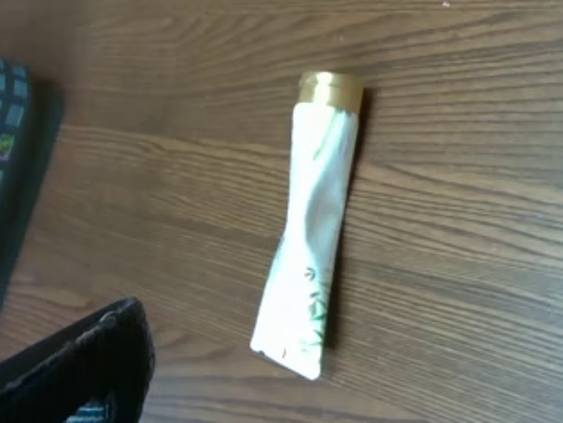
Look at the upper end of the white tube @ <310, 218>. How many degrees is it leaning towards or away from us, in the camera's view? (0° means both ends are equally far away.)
Towards us by 6 degrees.
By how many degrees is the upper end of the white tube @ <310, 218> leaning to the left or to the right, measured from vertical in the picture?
To the right by 10 degrees.
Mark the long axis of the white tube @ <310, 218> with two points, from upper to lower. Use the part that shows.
<335, 73> and <283, 376>
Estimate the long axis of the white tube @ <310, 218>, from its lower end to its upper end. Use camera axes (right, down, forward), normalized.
[0.15, -0.98, -0.10]
